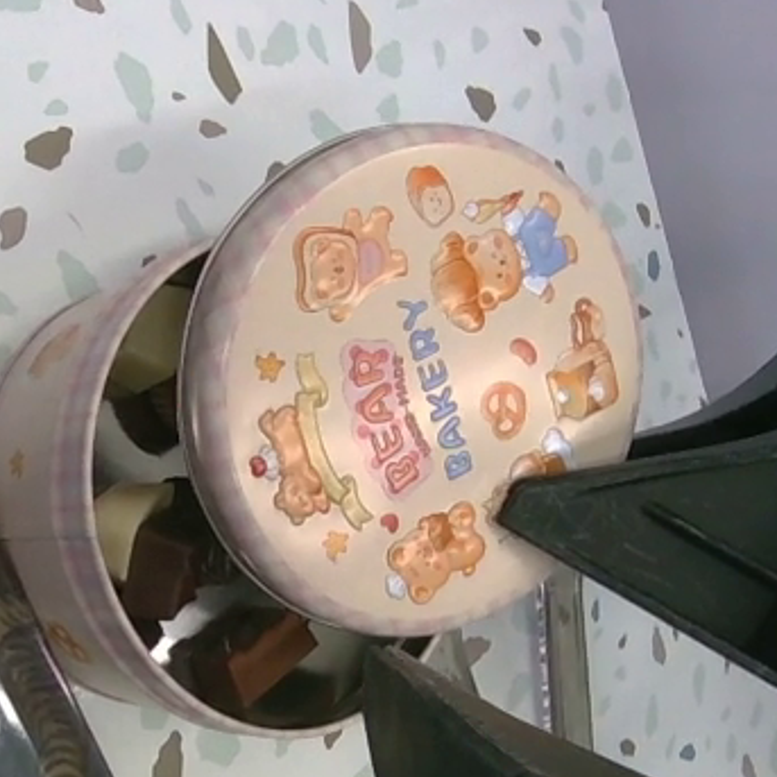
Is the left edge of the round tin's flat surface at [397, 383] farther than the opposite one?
No.

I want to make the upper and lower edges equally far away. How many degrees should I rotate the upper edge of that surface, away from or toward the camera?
Turn it 1 degree away from the camera.

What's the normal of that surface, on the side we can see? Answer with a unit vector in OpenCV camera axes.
(0.55, 0.02, -0.84)

